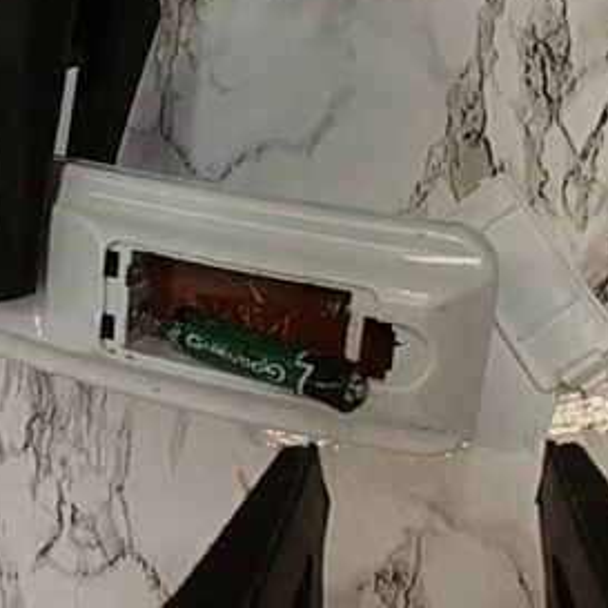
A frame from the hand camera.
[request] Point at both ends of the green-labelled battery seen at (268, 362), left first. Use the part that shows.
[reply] (170, 326) and (367, 394)
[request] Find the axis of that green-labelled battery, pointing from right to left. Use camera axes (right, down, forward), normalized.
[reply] (-0.86, -0.25, 0.45)
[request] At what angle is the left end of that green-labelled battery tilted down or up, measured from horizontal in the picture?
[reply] up by 19 deg
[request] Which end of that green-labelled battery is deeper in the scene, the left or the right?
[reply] left
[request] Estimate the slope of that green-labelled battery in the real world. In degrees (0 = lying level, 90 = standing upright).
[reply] 5 deg
